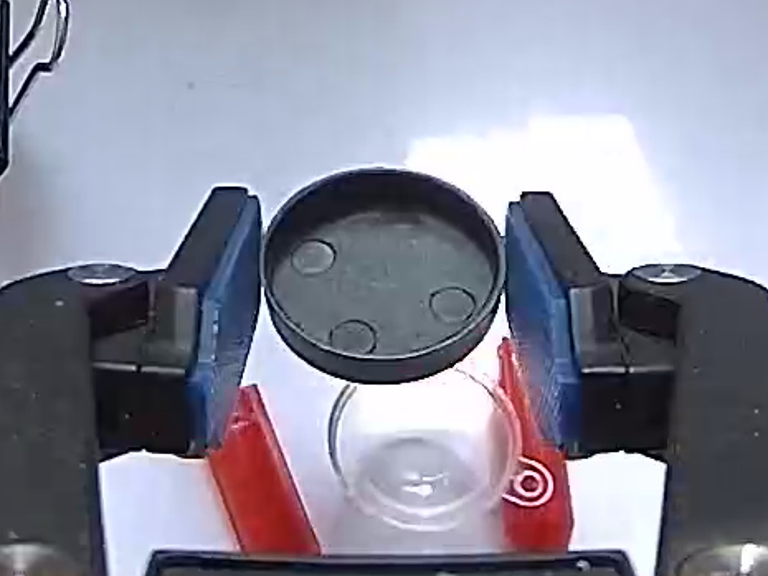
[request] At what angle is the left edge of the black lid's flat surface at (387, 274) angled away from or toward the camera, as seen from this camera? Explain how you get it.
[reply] Normal (right, down, forward): x=0.01, y=-0.41, z=-0.91
Result: Toward the camera by 1 deg
